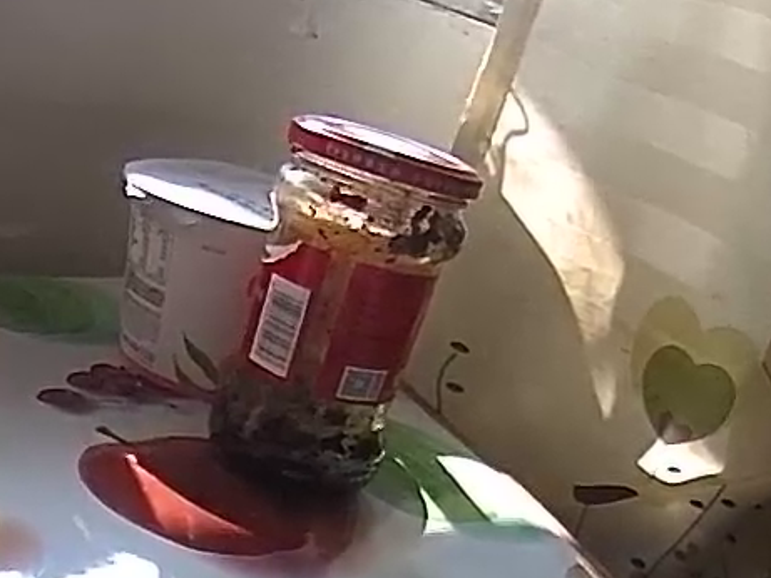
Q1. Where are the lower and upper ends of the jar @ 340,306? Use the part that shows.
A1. 284,481 and 395,133

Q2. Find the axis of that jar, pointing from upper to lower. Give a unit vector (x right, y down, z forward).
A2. (-0.32, 0.92, 0.23)

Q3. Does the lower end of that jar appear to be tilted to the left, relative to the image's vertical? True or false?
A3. true

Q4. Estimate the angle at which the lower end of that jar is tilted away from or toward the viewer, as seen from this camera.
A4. away from the viewer by 16°

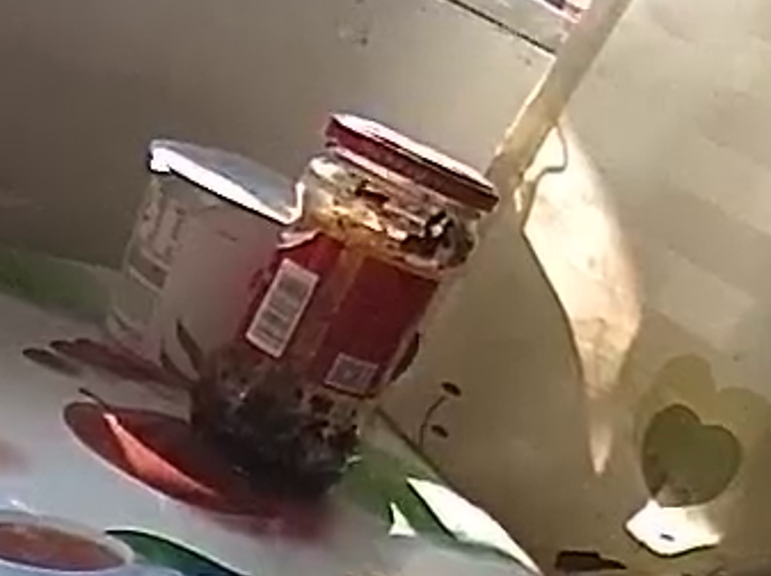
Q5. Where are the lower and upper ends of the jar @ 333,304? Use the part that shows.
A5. 248,469 and 419,142

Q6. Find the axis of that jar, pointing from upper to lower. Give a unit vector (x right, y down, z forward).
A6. (-0.45, 0.88, 0.17)

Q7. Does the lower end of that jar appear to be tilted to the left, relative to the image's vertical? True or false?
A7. true

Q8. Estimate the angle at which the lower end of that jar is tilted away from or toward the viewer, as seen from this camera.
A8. away from the viewer by 12°

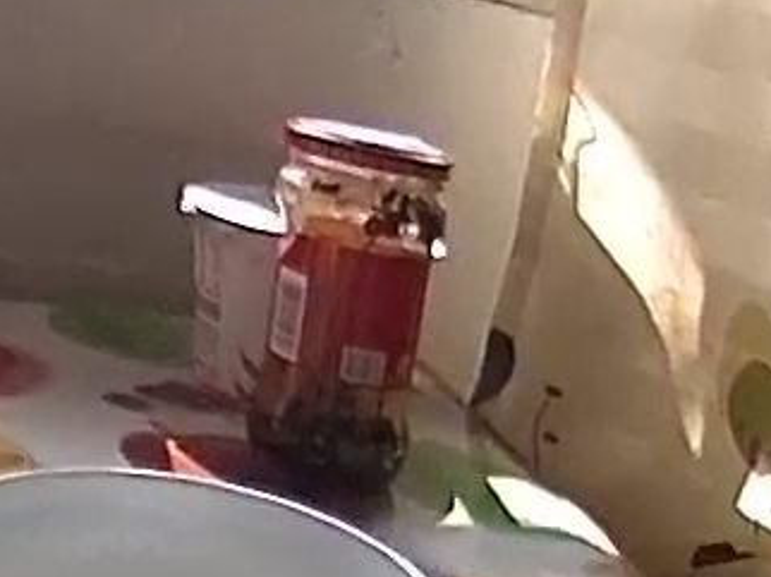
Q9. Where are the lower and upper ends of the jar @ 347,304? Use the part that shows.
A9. 316,481 and 371,126

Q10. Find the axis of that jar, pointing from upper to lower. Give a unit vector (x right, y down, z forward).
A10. (-0.20, 0.96, 0.20)

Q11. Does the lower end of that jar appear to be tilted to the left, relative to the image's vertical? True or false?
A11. true

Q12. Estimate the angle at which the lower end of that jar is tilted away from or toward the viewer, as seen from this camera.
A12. away from the viewer by 13°

